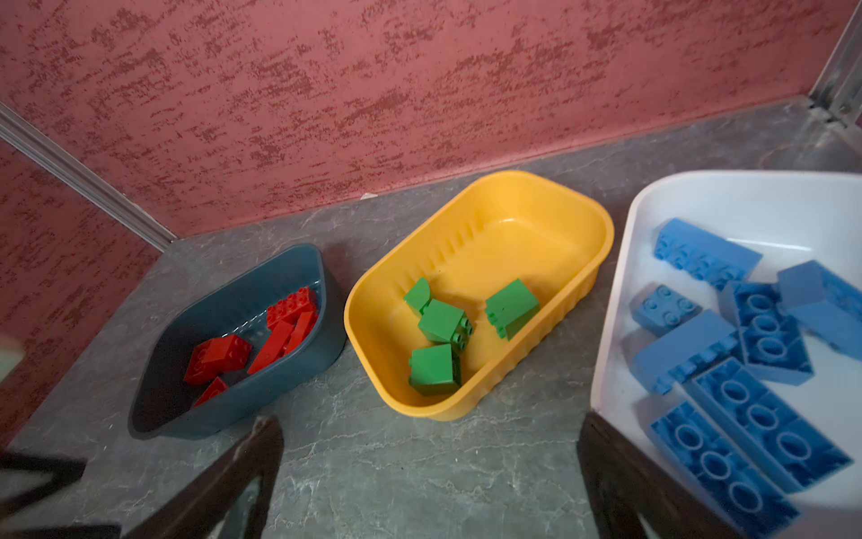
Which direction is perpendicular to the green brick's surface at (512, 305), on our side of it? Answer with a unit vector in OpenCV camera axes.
(-0.34, -0.56, -0.75)
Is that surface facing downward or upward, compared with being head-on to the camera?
upward
